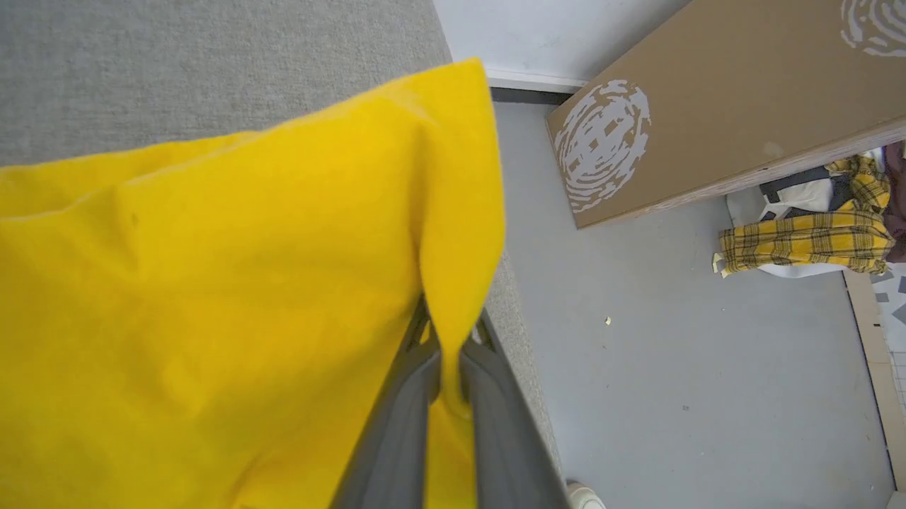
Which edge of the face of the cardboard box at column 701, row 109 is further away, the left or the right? The left edge.
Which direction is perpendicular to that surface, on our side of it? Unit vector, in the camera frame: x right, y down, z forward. x=-0.86, y=0.17, z=-0.48
